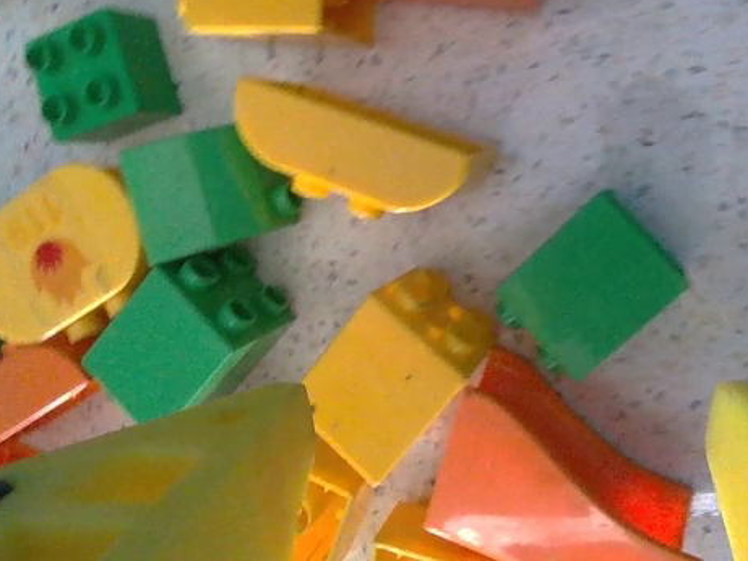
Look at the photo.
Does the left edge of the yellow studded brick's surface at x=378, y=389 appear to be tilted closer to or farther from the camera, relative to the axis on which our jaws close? Farther.
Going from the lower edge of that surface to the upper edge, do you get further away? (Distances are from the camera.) Nope.
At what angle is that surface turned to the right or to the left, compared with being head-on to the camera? 24° left.
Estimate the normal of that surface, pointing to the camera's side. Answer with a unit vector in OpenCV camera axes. (-0.40, 0.21, -0.89)
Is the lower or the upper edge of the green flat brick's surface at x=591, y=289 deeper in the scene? Lower.
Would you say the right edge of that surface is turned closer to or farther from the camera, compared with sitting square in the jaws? Closer.
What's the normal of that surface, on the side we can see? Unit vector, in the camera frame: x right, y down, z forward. (-0.40, 0.21, -0.89)
